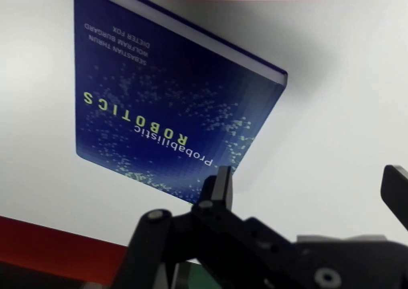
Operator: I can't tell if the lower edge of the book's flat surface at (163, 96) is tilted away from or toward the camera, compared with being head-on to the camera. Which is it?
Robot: Away.
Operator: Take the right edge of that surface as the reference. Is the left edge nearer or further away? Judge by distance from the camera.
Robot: Further away.
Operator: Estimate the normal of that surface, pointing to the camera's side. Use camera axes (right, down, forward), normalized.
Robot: (-0.29, 0.63, -0.72)
